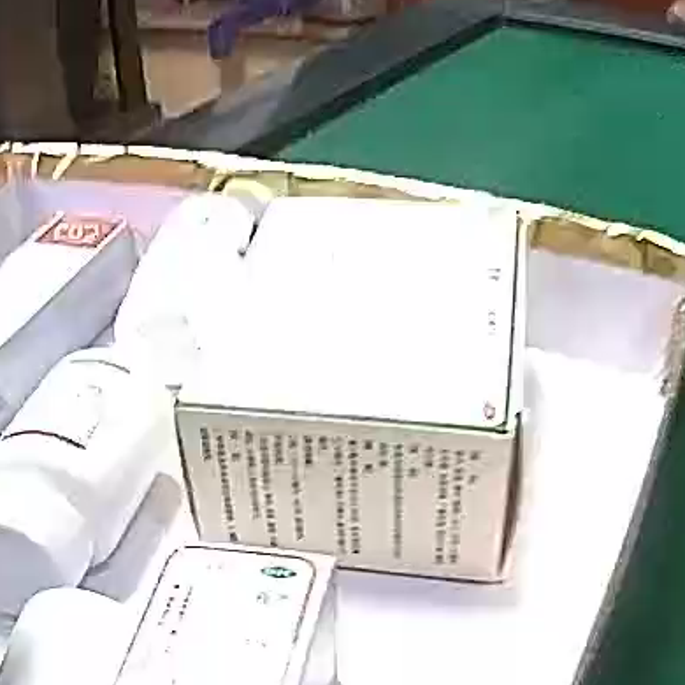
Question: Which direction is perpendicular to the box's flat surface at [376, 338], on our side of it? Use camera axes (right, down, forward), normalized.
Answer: (-0.03, -0.84, -0.55)

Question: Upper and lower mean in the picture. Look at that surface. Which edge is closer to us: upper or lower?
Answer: lower

